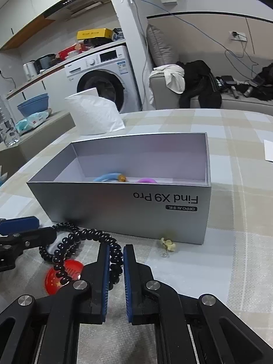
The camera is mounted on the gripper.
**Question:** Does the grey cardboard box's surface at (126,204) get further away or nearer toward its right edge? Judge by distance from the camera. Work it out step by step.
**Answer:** Normal (right, down, forward): x=-0.29, y=0.58, z=-0.76
Result: nearer

